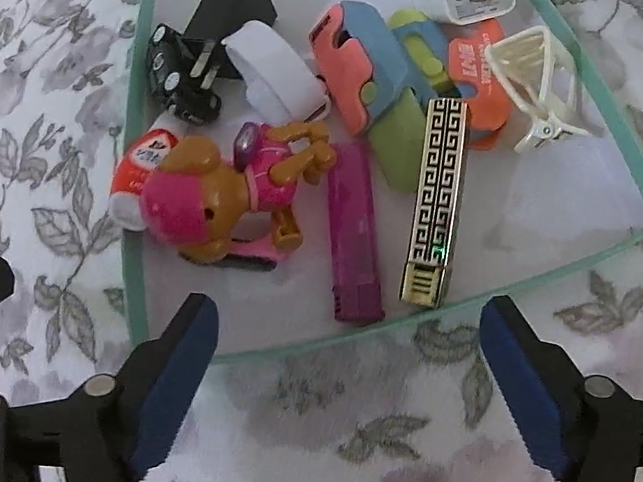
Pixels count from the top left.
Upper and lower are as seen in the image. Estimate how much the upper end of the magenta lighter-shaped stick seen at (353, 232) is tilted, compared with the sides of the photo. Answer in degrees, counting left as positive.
3
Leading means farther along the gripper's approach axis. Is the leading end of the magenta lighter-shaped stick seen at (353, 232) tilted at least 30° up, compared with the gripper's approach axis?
yes
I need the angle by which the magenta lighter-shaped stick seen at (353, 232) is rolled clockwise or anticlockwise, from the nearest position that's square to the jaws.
4° anticlockwise
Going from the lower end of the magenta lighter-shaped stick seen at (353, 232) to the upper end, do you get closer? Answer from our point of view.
no
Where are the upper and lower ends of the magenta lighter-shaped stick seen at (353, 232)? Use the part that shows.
(347, 141) and (358, 324)
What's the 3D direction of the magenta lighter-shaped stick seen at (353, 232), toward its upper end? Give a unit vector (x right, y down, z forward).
x=-0.03, y=-0.96, z=0.27
